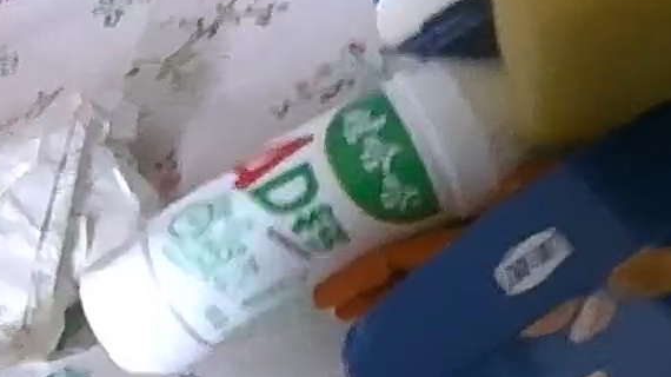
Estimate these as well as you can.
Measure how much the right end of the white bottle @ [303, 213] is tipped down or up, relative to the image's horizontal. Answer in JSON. {"direction": "up", "degrees": 30}
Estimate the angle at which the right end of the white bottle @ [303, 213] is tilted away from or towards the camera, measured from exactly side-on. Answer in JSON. {"direction": "towards", "degrees": 6}
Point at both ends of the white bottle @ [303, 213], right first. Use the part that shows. [517, 100] and [97, 339]
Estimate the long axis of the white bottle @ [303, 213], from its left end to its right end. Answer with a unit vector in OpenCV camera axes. x=0.88, y=-0.48, z=-0.04
